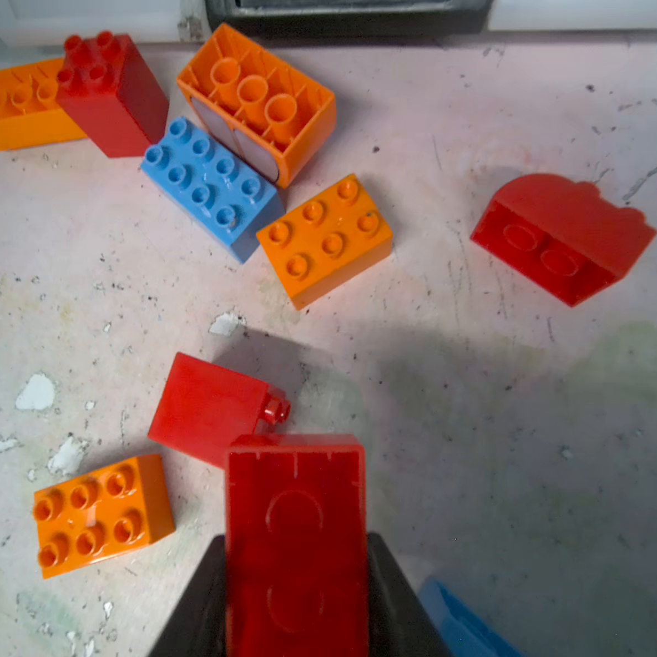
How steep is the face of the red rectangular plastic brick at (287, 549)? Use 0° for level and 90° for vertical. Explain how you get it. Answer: Normal (right, down, forward): (0.00, -0.07, -1.00)
Up: (-0.08, -0.23, -0.97)
Result: 10°
